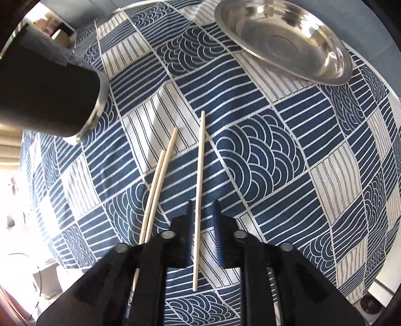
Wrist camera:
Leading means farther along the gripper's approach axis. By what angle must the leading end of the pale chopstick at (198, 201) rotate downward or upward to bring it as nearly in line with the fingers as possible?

turn it 73° downward

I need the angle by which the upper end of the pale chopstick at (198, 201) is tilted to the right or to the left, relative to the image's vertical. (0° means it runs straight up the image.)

3° to the right

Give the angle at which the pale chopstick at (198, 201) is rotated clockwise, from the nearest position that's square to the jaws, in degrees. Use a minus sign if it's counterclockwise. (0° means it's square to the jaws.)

3

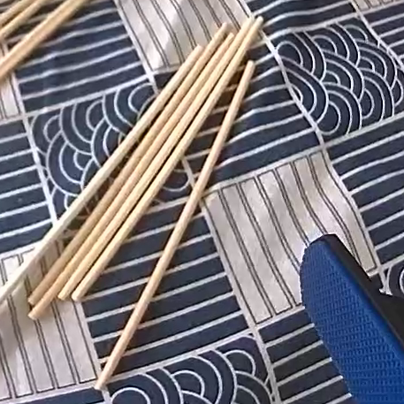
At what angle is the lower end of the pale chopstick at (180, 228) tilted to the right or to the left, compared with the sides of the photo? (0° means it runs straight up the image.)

25° to the left

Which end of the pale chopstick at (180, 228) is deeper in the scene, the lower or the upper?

the upper end

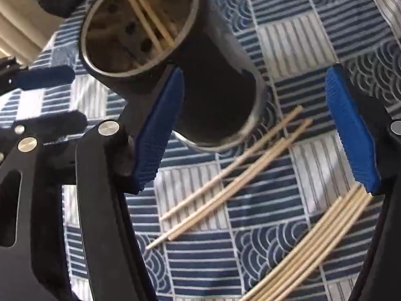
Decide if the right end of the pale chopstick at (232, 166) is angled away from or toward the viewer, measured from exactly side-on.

toward the viewer

